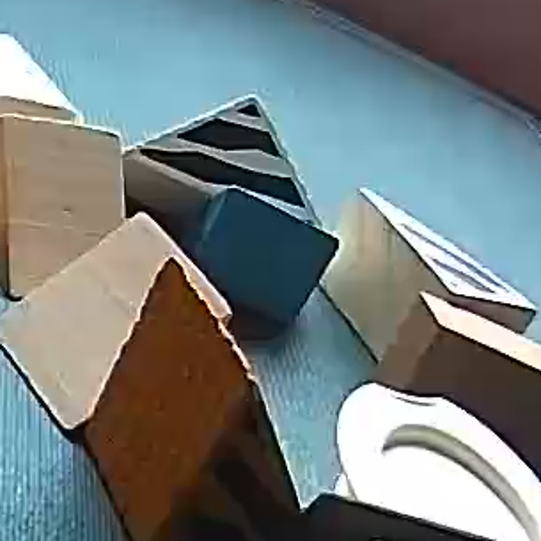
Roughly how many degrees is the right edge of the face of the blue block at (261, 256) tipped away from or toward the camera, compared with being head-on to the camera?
away by 5°

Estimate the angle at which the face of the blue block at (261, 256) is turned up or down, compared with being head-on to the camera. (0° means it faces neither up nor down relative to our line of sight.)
down by 30°

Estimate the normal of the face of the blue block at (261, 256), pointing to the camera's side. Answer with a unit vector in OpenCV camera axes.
x=0.08, y=0.51, z=-0.85

